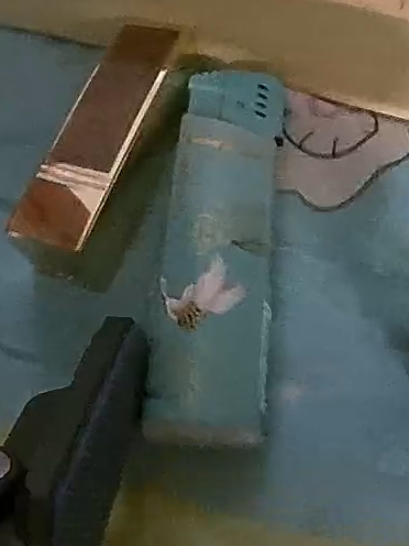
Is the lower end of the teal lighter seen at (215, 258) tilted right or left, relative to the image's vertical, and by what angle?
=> left by 5 deg
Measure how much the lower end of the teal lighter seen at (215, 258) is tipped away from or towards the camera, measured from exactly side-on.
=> towards the camera by 28 deg
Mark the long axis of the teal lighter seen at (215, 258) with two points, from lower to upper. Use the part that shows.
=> (199, 445) and (235, 70)
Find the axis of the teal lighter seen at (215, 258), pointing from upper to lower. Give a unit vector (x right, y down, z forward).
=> [-0.10, 0.91, -0.41]
